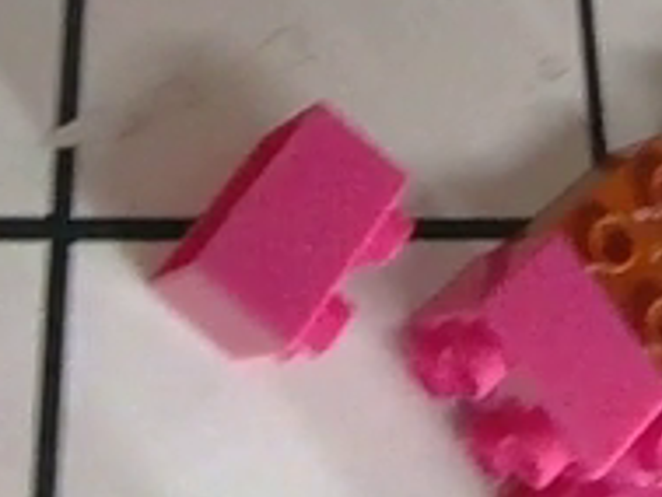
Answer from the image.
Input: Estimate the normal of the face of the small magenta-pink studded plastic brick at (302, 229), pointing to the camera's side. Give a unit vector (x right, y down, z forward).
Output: x=0.29, y=-0.13, z=-0.95
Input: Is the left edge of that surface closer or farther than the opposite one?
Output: closer
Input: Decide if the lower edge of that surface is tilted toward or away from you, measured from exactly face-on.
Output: toward
